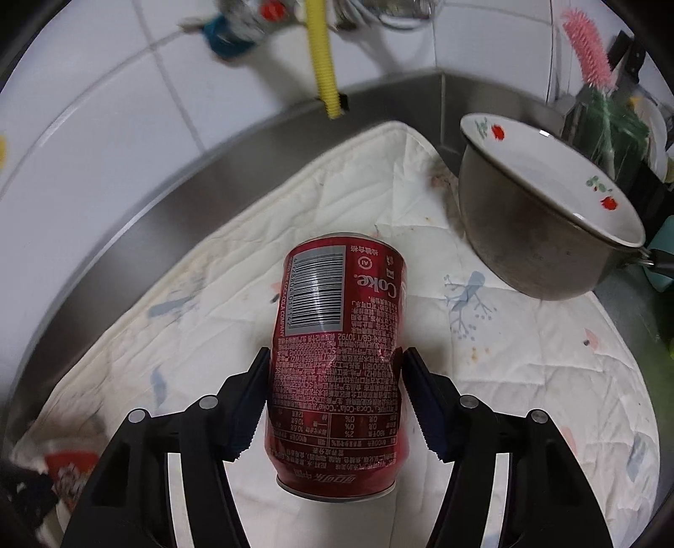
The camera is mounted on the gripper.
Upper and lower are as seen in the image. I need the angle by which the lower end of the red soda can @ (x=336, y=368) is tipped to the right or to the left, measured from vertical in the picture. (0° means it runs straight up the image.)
0°

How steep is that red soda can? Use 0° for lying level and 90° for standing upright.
6°

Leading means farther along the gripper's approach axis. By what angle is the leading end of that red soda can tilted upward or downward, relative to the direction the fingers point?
Upward by 49°

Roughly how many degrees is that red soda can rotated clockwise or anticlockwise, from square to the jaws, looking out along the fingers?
0°

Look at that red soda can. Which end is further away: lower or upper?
The upper end

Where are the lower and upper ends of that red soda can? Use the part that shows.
(x=336, y=501) and (x=337, y=233)

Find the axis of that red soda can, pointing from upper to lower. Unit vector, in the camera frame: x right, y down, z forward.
(0.00, 0.88, -0.48)

